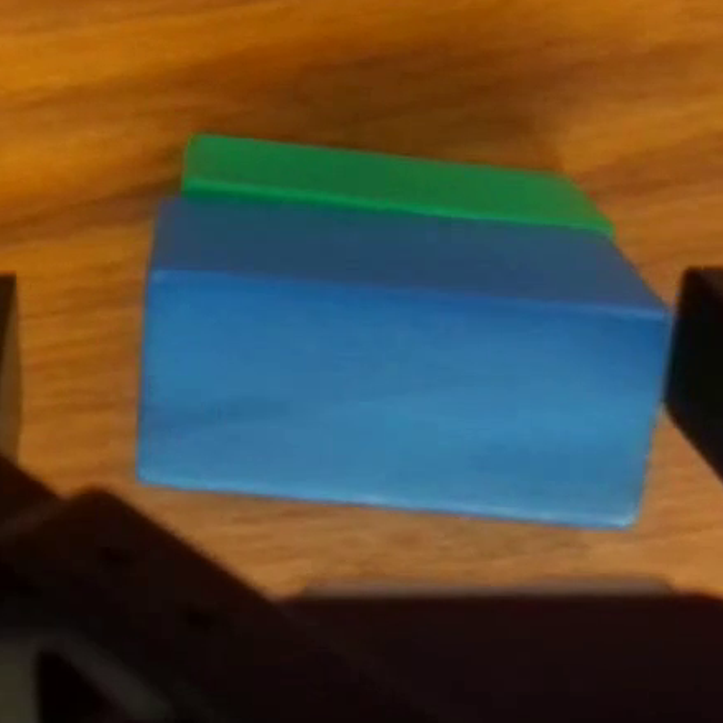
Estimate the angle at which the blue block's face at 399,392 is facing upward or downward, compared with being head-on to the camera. 24 degrees downward
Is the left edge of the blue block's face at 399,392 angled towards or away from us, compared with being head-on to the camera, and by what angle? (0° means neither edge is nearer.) 5 degrees towards us
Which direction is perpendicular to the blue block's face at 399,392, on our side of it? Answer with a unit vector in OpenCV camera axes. (0.06, 0.39, -0.92)
